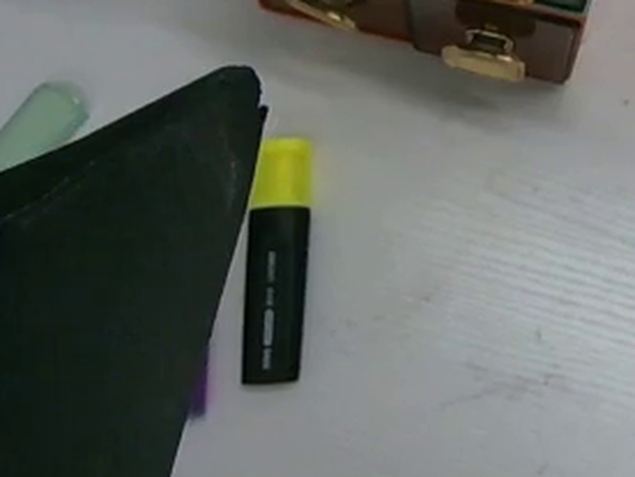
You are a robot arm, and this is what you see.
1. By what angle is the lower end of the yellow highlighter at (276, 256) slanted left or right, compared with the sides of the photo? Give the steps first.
Ends: lower (267, 382); upper (286, 138)
Result: Left by 4°
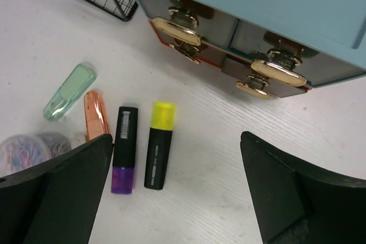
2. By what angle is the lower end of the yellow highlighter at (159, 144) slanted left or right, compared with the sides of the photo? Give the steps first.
Ends: lower (153, 189); upper (165, 102)
Result: Left by 8°
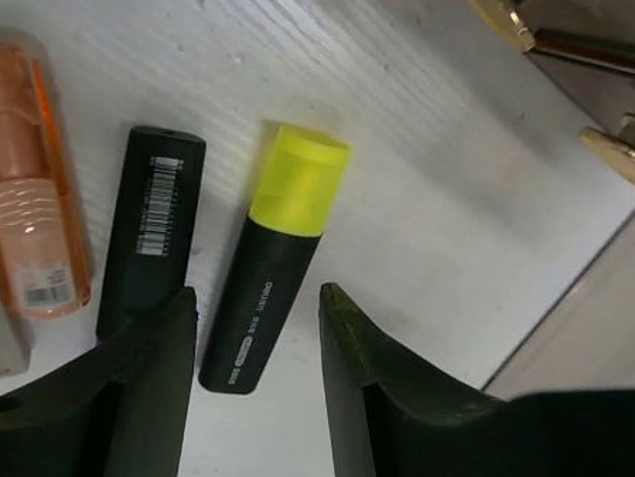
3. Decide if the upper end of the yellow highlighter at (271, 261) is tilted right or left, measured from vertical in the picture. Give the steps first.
Ends: upper (319, 132); lower (222, 395)
Result: Right
